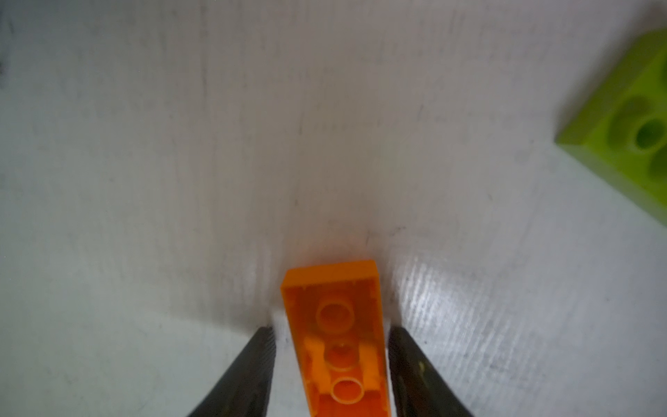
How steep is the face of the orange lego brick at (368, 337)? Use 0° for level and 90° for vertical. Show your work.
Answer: Normal (right, down, forward): x=0.00, y=0.28, z=-0.96
Up: x=-0.03, y=0.32, z=-0.95
Result: 3°.
